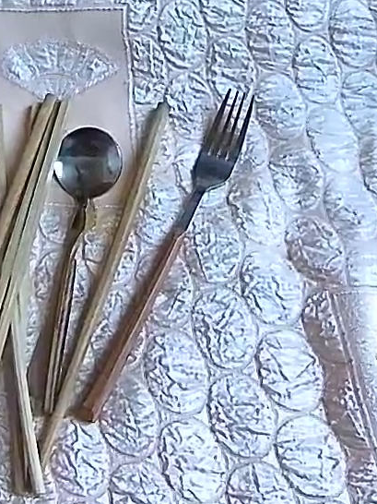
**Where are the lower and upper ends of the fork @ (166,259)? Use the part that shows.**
(81,420) and (247,92)

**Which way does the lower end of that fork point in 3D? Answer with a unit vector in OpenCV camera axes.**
[-0.40, 0.85, -0.36]

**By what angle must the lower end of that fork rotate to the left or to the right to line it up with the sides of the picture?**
turn it 27° to the right

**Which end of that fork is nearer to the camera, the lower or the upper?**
the lower end

